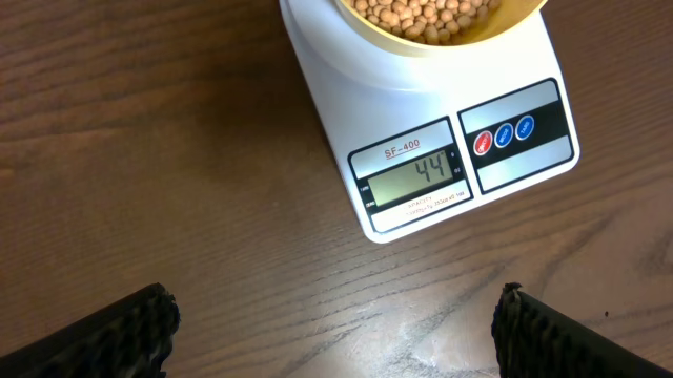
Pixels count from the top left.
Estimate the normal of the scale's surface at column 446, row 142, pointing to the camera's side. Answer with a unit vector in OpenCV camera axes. x=0.08, y=0.12, z=-0.99
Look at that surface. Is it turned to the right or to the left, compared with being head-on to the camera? To the right.
